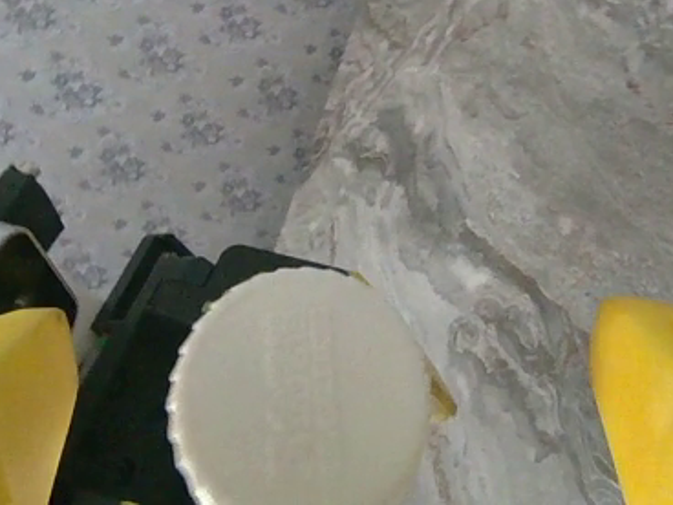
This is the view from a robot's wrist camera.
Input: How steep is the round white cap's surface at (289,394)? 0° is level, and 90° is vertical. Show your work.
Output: Normal (right, down, forward): (0.00, -0.45, -0.89)
Up: (-0.86, -0.20, -0.46)
Result: 60 degrees
